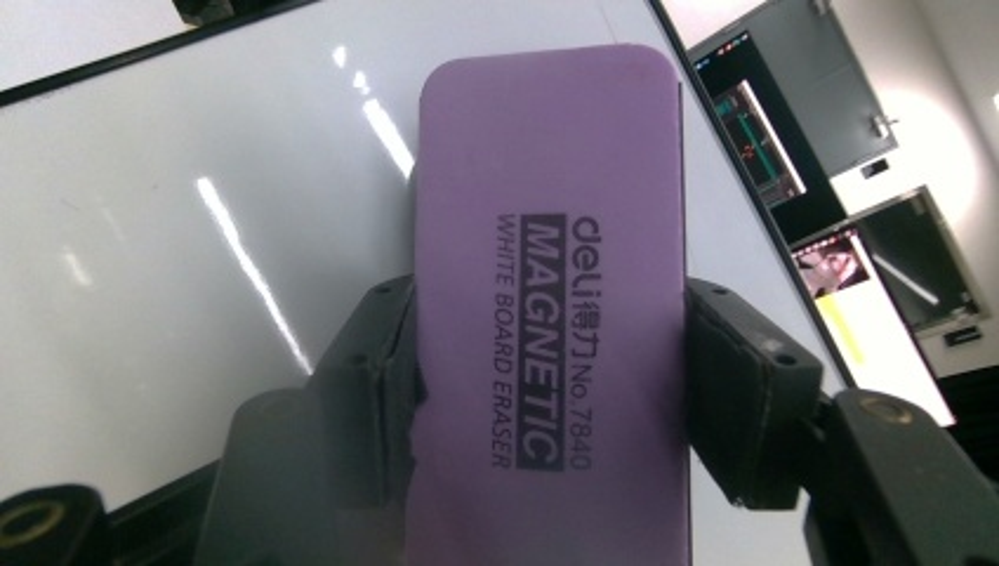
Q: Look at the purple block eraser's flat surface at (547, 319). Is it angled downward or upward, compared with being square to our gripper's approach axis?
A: Upward.
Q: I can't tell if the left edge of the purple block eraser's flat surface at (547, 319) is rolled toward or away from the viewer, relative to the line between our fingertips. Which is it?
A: Away from the viewer.
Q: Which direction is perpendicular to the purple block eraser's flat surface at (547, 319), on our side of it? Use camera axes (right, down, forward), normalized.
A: (-0.14, 0.00, -0.99)
